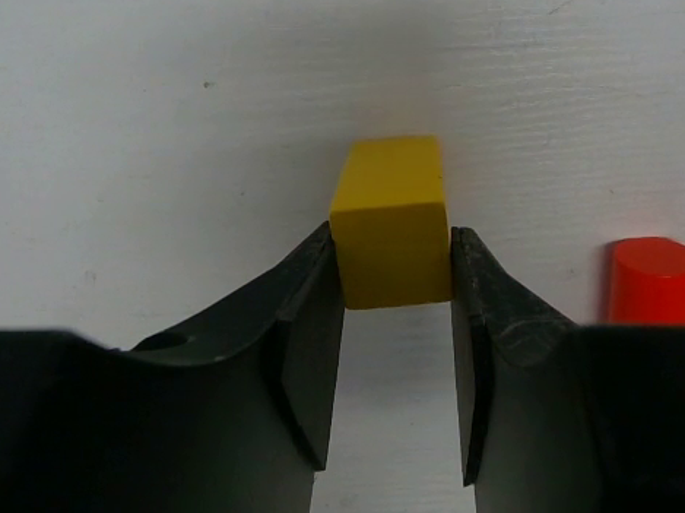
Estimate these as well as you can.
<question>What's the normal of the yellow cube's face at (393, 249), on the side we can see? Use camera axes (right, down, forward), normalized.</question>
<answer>(-0.13, 0.49, -0.86)</answer>
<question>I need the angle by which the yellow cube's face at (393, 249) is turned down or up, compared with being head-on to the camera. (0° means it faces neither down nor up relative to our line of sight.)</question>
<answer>29° down</answer>
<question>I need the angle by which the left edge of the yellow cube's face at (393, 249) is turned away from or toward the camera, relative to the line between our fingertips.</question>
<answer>0°</answer>
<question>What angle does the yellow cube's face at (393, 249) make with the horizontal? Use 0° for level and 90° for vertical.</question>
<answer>3°</answer>
